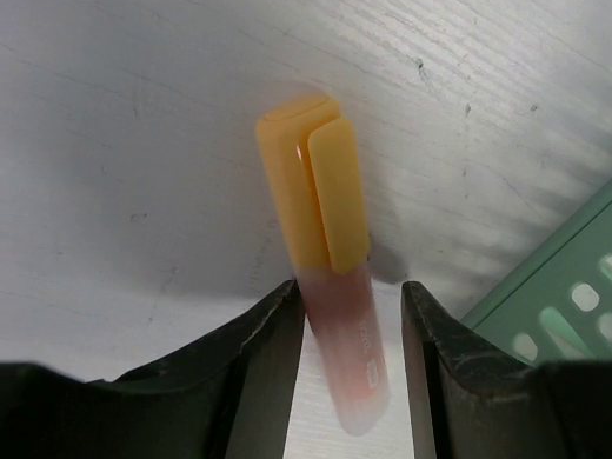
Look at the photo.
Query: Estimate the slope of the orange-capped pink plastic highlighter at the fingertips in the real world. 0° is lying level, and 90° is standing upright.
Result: 1°.
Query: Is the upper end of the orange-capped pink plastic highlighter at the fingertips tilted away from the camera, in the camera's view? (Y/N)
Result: N
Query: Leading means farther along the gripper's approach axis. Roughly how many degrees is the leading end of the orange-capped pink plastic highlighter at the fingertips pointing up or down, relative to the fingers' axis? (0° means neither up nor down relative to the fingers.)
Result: Up by 72°.
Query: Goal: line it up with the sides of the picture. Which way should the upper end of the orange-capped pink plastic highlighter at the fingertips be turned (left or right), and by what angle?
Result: Turn it right by 11°.
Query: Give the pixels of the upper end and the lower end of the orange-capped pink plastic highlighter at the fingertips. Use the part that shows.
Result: (299, 98) and (365, 433)
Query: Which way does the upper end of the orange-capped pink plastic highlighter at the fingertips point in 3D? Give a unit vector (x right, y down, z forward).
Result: (-0.19, -0.84, -0.51)
